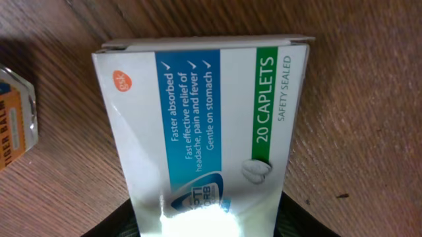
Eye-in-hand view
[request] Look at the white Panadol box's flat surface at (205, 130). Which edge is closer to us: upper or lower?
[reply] the upper edge
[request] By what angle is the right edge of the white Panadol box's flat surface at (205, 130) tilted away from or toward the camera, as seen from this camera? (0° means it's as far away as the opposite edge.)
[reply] 3 degrees away from the camera
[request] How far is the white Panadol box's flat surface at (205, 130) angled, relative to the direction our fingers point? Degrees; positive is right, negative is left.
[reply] 4
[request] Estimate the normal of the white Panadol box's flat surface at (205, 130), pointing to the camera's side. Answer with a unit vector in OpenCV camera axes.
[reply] x=0.06, y=0.37, z=-0.93
